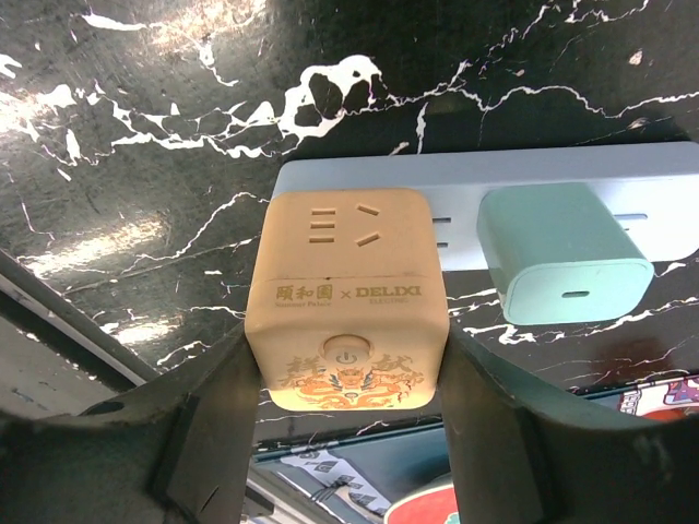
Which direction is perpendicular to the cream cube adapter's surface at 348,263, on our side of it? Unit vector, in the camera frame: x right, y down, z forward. (-0.05, -0.65, -0.76)
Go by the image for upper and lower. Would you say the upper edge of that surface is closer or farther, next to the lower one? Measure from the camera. farther
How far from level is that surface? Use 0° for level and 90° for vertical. 84 deg
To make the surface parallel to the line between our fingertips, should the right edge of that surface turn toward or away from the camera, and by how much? turn it 2 deg away from the camera
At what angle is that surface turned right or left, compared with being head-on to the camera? 4 deg left
